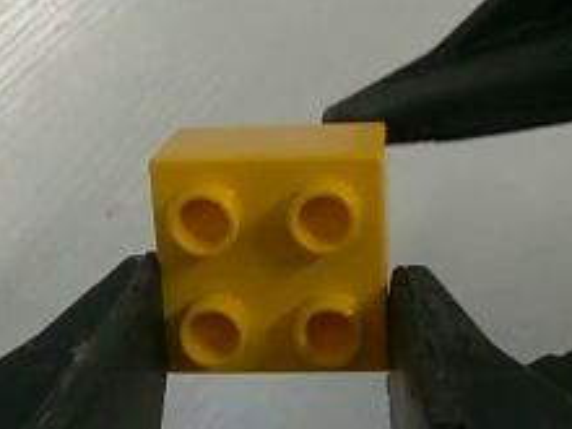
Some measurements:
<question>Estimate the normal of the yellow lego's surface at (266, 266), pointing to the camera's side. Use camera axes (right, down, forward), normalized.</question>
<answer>x=-0.11, y=0.25, z=-0.96</answer>
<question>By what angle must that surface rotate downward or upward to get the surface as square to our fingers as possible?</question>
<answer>turn it 39° down</answer>
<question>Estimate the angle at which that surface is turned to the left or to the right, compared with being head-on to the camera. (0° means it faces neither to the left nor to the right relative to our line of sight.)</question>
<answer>8° left</answer>
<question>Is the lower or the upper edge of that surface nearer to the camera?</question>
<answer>upper</answer>
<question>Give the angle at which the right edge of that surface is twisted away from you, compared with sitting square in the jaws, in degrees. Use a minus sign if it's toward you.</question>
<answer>-5</answer>
